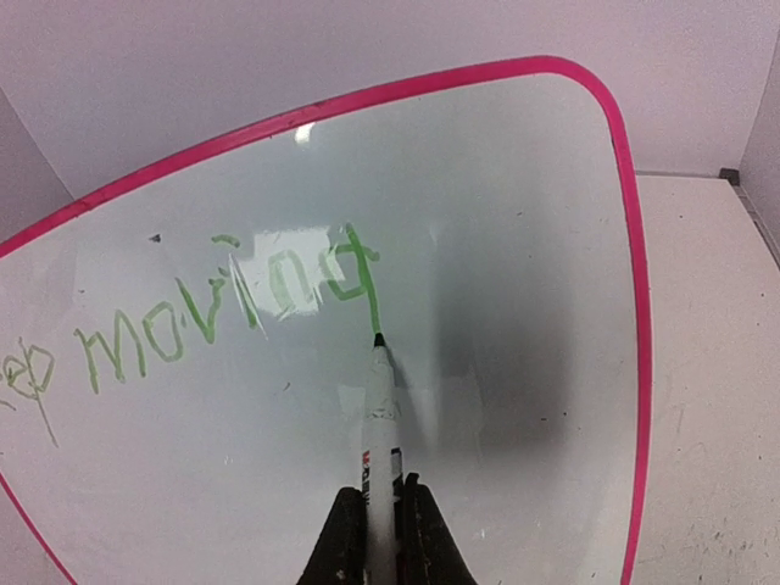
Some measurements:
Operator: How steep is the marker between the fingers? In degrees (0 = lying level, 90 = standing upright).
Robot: 23°
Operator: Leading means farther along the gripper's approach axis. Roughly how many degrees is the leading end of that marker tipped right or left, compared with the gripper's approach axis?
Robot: Left by 1°
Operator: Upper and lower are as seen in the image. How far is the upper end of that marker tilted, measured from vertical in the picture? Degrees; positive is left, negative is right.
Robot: 1
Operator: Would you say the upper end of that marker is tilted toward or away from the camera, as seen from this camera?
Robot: Away from the camera
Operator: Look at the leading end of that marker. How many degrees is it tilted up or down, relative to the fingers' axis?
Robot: 0°
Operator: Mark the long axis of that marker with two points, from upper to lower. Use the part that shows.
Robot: column 378, row 333 and column 384, row 584
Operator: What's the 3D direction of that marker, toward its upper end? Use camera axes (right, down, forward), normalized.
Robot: x=-0.04, y=-0.44, z=0.90
